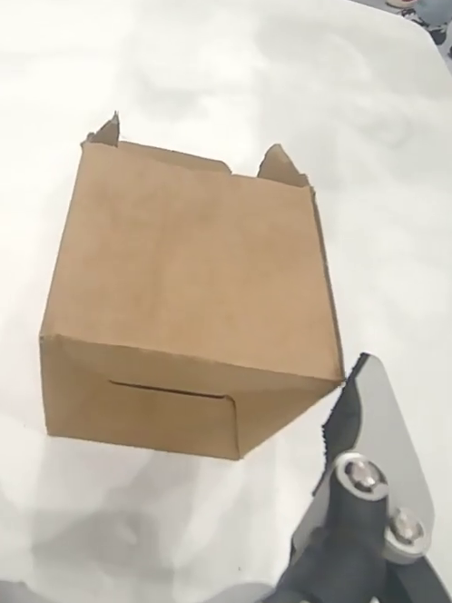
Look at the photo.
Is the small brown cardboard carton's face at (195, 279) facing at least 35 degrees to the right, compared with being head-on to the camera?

no

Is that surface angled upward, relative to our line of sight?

yes

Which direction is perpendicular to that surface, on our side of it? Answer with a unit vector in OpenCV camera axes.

(0.30, -0.55, -0.78)

